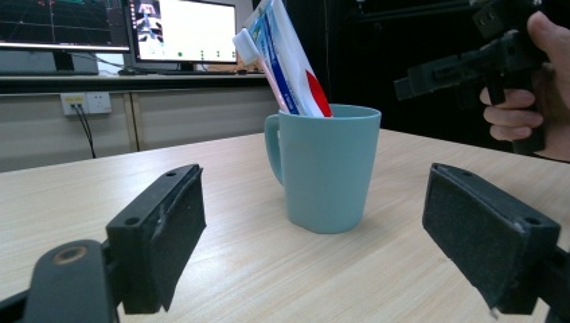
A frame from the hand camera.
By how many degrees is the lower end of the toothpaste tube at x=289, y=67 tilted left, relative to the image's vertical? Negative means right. -28
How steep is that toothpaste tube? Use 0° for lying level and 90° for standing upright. 60°.
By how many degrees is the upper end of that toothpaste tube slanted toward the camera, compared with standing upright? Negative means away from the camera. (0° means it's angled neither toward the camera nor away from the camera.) -2
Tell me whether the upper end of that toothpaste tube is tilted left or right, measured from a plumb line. Left.
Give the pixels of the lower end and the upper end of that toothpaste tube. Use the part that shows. x=319, y=123 and x=255, y=5
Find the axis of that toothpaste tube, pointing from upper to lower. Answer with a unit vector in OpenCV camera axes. (0.49, 0.84, 0.23)
